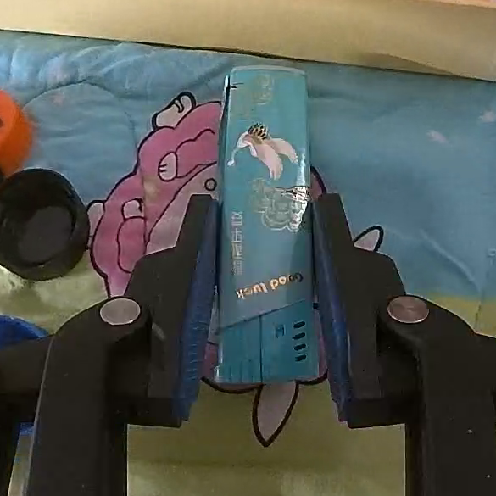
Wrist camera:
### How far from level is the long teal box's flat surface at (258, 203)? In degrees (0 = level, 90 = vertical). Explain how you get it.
Normal (right, down, forward): (0.01, -0.20, -0.98)
Up: (-0.09, -0.30, -0.95)
Result: 9°

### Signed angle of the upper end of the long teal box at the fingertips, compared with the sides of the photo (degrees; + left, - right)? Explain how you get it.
Ends: upper (260, 65); lower (268, 382)
Result: 1

